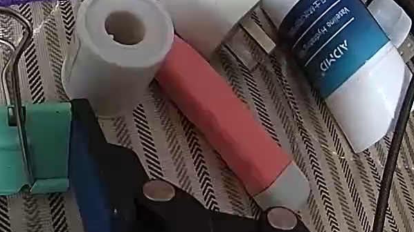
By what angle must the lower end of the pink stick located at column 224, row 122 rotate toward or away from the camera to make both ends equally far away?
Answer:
0°.
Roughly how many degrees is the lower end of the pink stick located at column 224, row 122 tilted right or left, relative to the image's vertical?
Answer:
Right by 40°.
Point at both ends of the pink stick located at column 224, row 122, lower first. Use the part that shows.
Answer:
column 281, row 193 and column 163, row 51
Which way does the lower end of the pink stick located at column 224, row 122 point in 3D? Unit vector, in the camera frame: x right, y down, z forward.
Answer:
[0.66, 0.75, -0.05]
